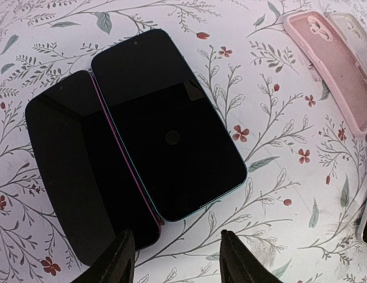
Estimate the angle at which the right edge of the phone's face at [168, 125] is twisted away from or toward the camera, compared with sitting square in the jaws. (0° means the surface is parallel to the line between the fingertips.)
2° away
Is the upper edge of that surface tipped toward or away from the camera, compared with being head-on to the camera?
Away
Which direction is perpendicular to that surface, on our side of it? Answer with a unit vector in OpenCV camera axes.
(0.06, -0.17, -0.98)
